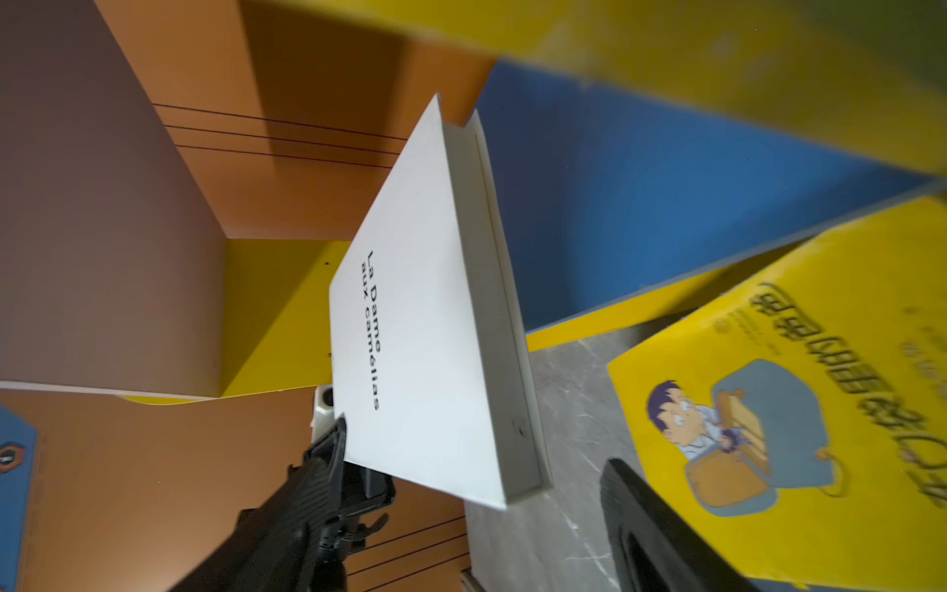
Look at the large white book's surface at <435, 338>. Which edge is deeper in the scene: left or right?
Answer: The left edge.
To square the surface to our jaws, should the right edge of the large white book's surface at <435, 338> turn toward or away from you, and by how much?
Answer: Turn it away from me by 58°.
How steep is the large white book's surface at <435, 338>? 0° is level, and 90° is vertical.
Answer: 12°.
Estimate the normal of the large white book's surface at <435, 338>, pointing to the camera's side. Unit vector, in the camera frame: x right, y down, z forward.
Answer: x=-0.83, y=0.02, z=-0.56
